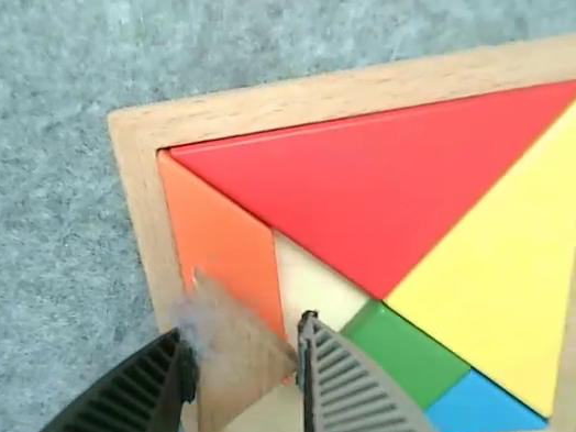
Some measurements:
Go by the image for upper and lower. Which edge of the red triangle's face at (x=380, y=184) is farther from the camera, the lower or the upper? lower
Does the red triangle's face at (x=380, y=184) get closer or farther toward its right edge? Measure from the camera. farther
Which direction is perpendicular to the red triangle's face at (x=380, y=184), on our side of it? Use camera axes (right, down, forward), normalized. [0.11, 0.30, -0.95]
